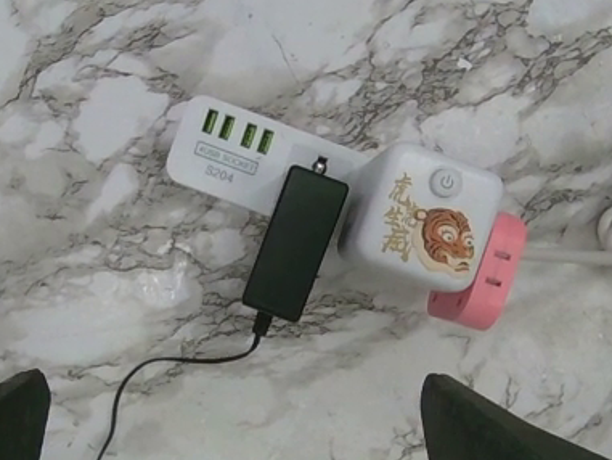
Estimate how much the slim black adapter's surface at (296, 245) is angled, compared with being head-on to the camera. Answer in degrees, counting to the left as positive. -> 0
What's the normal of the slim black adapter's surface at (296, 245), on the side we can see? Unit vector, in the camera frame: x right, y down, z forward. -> [0.02, -0.01, -1.00]
